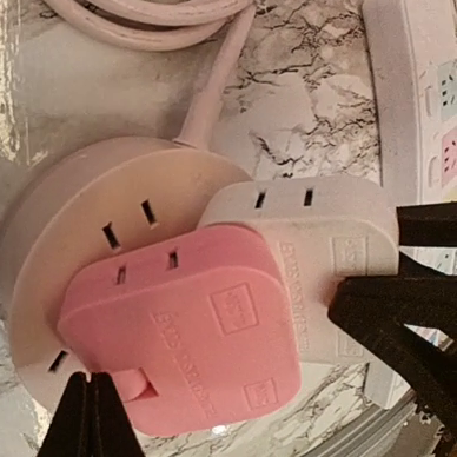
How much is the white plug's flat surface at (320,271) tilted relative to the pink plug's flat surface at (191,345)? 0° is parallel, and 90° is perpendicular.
27°
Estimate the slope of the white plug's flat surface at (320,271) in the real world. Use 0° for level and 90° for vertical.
56°
